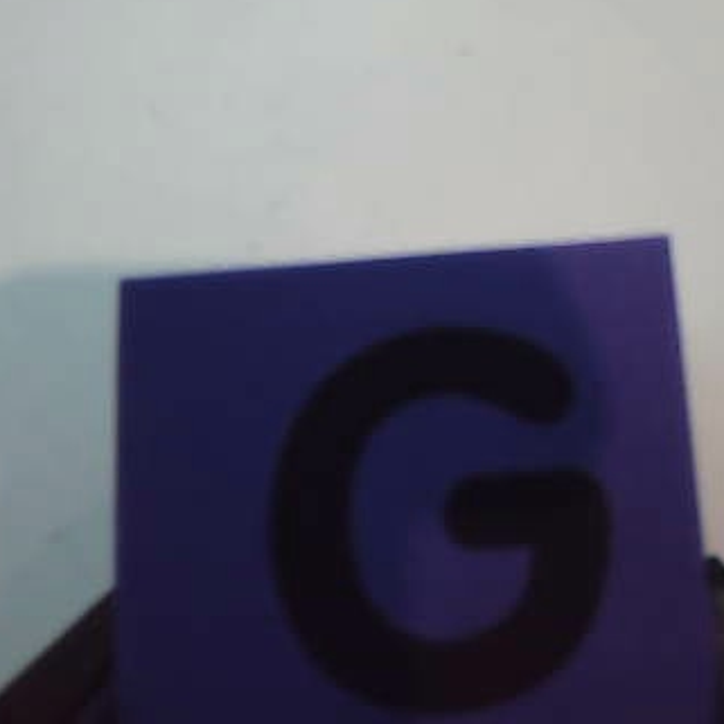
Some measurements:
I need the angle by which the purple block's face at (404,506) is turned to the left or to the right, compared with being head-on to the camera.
Left by 6 deg
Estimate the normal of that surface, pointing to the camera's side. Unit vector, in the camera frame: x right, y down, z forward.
[-0.15, -0.05, -0.99]
